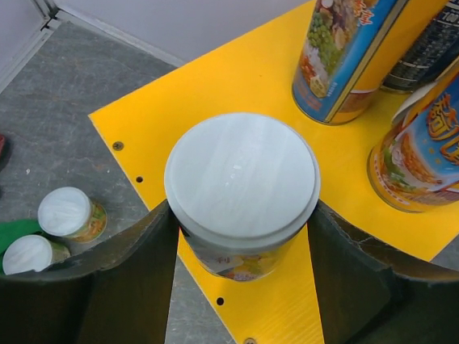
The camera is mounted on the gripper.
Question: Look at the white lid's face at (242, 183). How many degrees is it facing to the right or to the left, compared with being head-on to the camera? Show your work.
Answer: Normal (right, down, forward): x=-0.04, y=-0.31, z=-0.95
Result: 0 deg.

